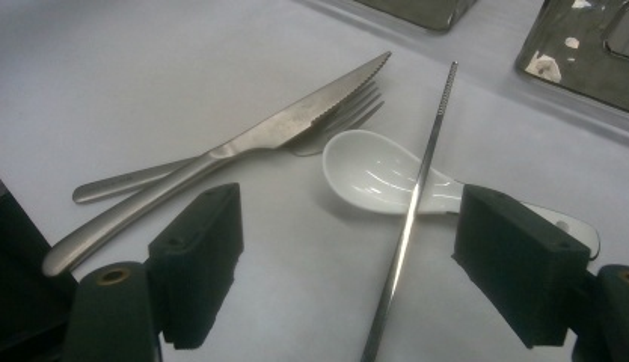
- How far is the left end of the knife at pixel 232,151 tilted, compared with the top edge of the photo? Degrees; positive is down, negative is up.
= 29
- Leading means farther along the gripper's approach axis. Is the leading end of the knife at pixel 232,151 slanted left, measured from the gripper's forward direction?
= No
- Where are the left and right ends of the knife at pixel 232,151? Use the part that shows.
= 35,262 and 394,61
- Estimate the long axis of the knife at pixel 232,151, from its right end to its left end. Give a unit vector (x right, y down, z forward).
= (-0.85, 0.51, -0.12)
